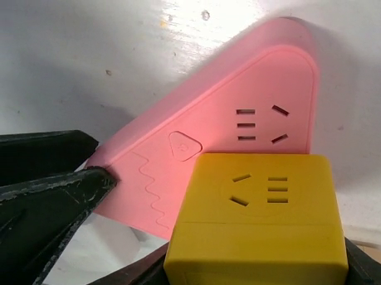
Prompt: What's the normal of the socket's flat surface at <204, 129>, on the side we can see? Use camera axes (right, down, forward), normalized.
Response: x=-0.22, y=0.53, z=-0.82

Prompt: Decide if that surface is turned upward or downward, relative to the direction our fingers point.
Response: upward

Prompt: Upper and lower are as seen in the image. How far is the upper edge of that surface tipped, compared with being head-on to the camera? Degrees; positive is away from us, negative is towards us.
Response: -31

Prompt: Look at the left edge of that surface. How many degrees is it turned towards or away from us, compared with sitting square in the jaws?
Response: 1° away from us

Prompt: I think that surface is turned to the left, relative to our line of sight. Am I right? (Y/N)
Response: Y

